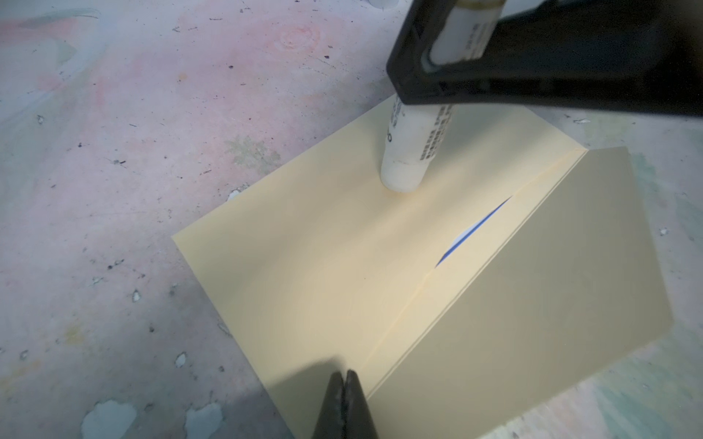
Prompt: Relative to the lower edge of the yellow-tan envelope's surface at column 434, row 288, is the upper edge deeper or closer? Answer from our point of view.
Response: deeper

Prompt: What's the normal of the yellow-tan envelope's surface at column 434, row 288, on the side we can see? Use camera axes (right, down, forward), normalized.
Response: x=0.07, y=-0.46, z=-0.88

